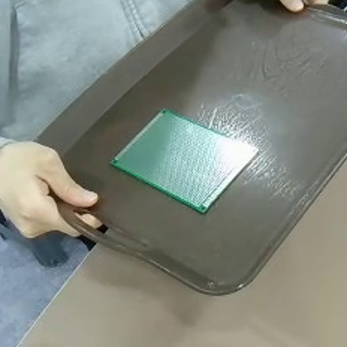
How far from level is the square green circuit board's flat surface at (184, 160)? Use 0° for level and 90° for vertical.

4 degrees

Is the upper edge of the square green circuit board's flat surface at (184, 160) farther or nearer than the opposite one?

farther

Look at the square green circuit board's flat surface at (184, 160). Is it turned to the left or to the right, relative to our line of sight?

left

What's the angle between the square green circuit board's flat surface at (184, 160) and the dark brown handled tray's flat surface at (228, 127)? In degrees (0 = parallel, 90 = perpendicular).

1 degree

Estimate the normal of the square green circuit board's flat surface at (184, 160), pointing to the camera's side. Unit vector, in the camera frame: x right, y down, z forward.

x=-0.25, y=-0.62, z=-0.74

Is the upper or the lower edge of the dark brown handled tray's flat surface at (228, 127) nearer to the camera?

lower

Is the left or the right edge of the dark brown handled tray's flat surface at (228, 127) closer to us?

right

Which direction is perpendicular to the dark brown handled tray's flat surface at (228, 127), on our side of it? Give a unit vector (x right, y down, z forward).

x=-0.27, y=-0.62, z=-0.74

